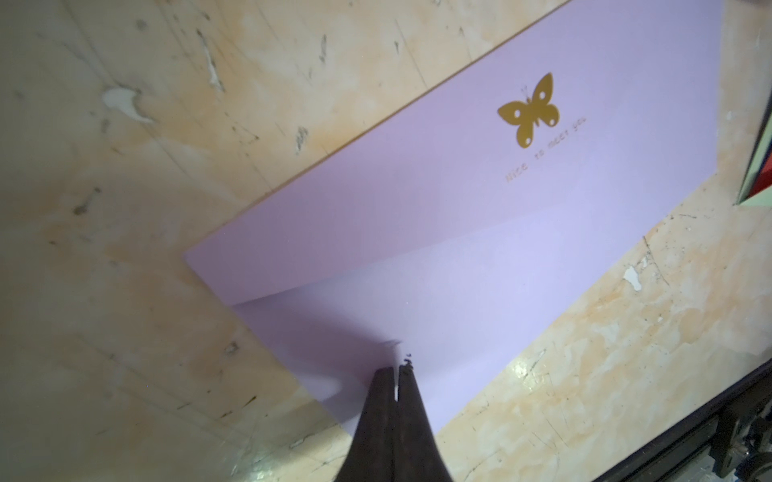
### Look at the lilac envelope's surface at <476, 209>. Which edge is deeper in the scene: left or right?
right

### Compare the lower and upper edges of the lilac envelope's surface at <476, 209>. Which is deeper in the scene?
lower

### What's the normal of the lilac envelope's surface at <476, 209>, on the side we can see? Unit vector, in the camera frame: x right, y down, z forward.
[0.35, 0.26, -0.90]

